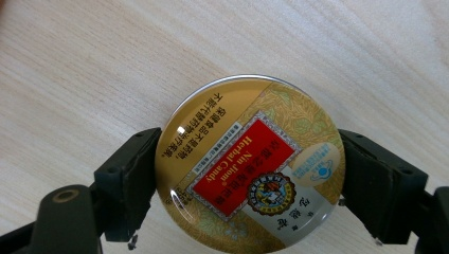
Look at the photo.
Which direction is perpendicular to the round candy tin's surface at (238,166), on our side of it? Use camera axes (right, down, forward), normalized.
[-0.03, 0.20, -0.98]

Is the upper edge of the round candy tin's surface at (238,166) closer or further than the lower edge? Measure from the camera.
Closer

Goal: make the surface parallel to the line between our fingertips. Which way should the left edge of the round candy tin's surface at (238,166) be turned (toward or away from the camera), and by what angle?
Turn it 2° toward the camera

